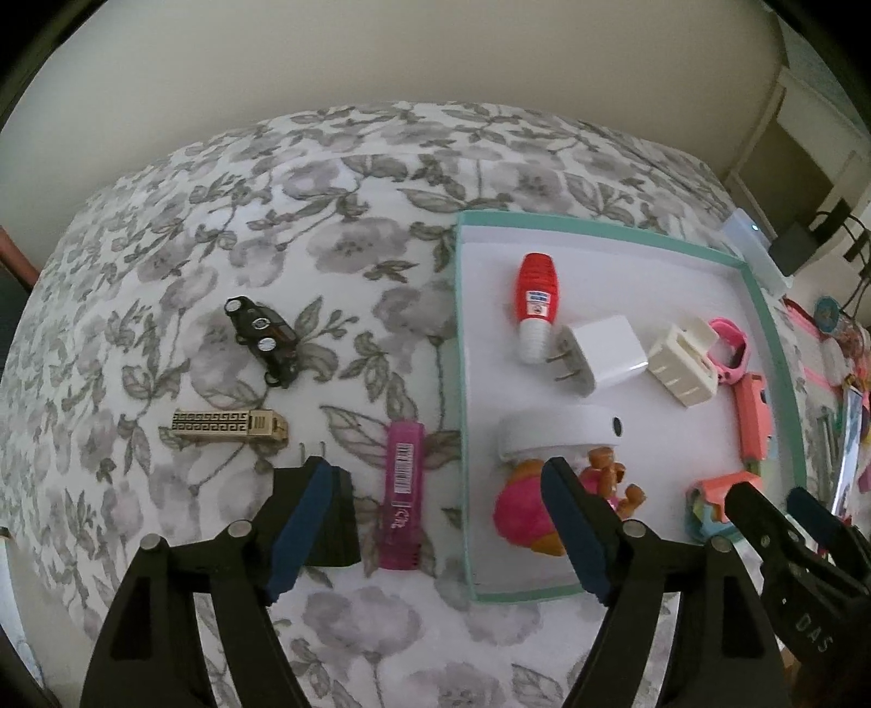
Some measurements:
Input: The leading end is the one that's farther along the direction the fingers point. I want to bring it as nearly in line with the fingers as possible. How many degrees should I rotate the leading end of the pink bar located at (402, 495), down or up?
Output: turn it down by 54°
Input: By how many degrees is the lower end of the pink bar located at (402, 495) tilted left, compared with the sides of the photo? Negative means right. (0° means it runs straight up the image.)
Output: 3
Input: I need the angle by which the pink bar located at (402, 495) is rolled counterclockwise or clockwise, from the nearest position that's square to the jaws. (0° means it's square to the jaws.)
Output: clockwise by 3°
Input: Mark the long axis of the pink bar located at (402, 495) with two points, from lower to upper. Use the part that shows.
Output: (398, 570) and (407, 419)
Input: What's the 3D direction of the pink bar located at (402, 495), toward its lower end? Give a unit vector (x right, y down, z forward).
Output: [-0.04, 0.91, -0.41]
